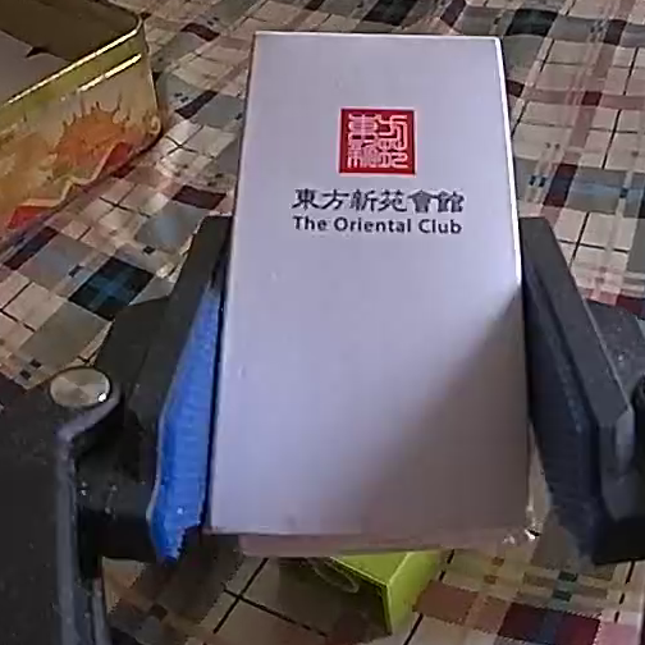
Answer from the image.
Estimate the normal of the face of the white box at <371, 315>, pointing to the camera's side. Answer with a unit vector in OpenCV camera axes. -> x=-0.04, y=-0.25, z=-0.97
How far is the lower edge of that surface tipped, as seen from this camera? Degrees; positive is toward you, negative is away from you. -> 15
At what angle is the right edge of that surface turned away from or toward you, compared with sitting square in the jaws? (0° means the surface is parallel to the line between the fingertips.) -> away from me by 1 deg
